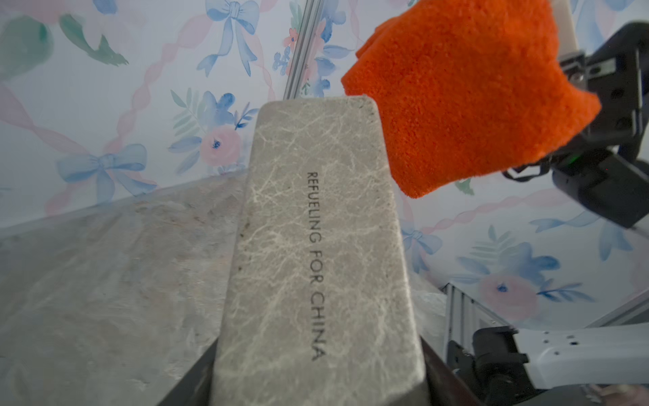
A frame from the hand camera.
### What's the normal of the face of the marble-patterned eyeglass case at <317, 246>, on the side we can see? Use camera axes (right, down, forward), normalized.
[-0.05, -0.52, -0.85]

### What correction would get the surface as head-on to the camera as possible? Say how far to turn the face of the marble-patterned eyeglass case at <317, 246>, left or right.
turn it right by 5°

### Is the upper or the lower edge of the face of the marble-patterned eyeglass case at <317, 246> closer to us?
lower

